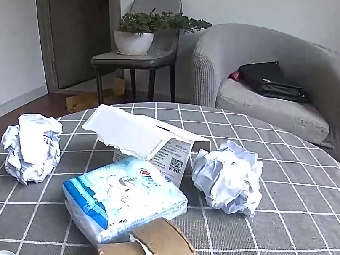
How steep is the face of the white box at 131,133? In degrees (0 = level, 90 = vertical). 31°
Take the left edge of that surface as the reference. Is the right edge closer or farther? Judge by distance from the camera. closer
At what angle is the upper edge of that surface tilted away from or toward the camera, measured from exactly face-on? away by 40°
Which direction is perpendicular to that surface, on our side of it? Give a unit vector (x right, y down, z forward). (-0.23, -0.62, -0.75)
